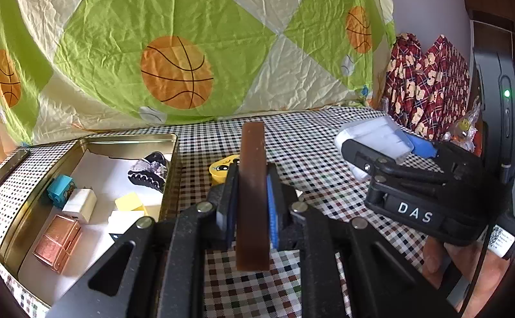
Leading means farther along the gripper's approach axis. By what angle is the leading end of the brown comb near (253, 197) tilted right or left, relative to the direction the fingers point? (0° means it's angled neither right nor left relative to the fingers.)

0 degrees.

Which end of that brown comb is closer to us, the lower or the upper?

The lower end.

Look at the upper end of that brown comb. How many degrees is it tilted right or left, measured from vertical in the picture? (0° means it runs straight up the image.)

0 degrees.

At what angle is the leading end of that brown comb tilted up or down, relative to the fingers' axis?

28 degrees up.

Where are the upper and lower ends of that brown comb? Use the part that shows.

(252, 122) and (253, 271)

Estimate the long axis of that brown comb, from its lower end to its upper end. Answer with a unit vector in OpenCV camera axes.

(-0.02, -0.82, 0.57)

